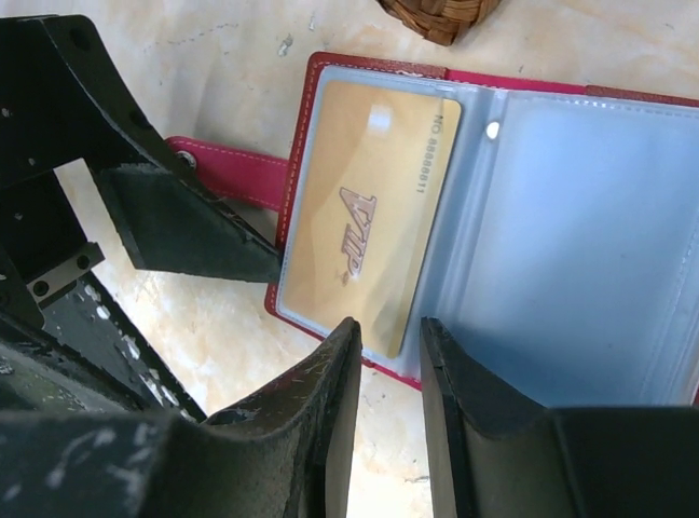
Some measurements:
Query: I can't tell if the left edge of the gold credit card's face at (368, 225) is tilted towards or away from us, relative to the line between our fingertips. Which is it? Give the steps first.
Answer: Normal (right, down, forward): [-0.60, 0.05, -0.80]
Line between the fingertips: [0.99, 0.01, -0.11]
Result: away from us
